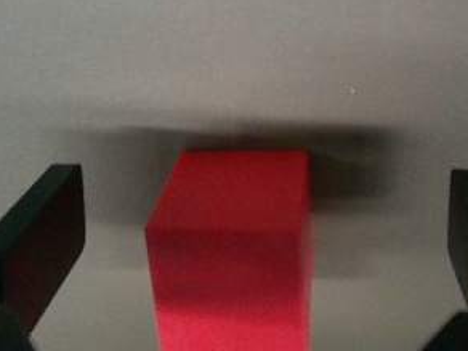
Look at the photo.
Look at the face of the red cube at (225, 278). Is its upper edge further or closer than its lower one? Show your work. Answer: Normal (right, down, forward): [-0.14, 0.46, -0.88]
Result: Closer
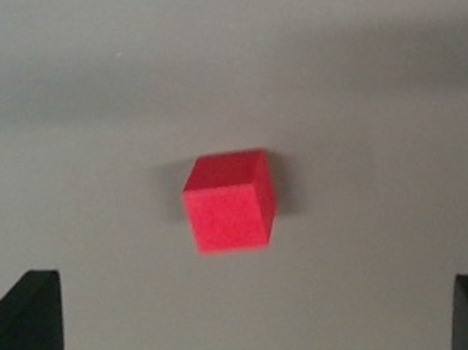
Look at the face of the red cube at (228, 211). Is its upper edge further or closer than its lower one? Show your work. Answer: Normal (right, down, forward): [-0.18, 0.42, -0.89]
Result: Closer
